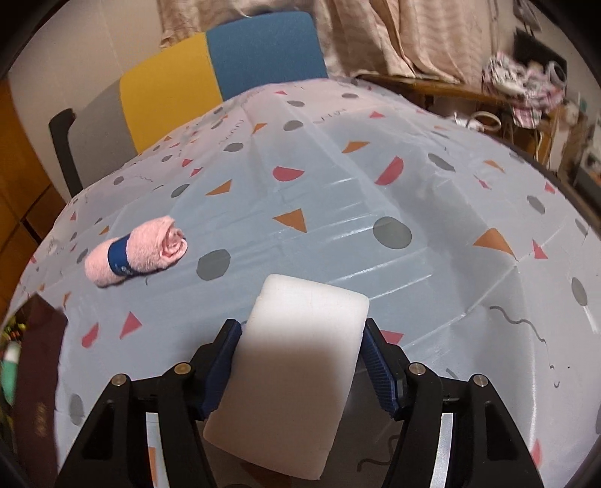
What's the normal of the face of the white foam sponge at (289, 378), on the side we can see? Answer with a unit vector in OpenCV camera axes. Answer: (-0.05, -0.68, -0.73)
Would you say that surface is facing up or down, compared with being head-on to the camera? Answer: Up
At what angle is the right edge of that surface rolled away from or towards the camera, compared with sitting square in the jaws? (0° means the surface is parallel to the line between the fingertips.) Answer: 3 degrees towards the camera
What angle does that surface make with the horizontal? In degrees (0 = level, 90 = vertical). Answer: 7 degrees
